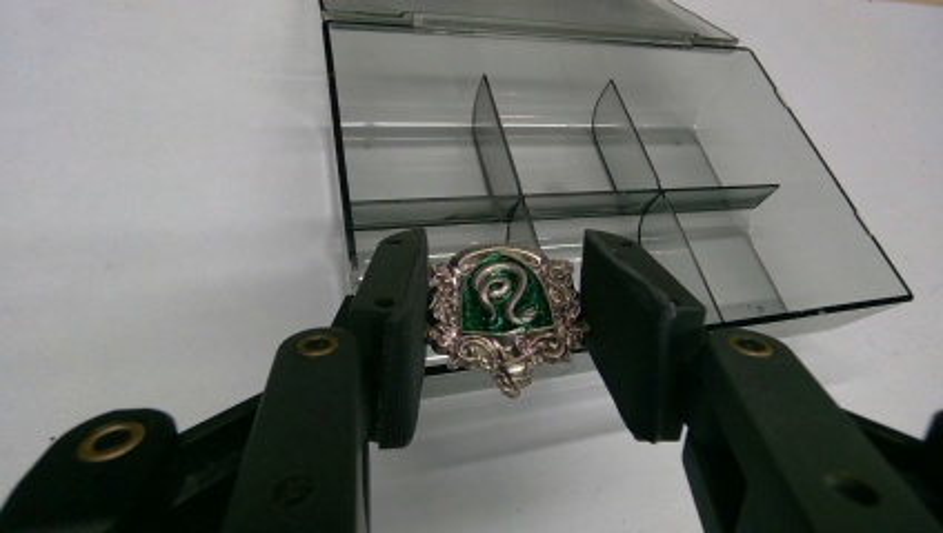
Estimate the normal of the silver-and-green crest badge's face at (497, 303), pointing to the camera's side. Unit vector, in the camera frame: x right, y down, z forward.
x=0.08, y=-0.40, z=-0.91
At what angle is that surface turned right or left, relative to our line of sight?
8 degrees right
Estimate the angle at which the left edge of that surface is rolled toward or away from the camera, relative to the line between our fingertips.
5 degrees toward
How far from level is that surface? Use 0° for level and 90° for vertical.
10 degrees
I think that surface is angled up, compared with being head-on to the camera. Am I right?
Yes
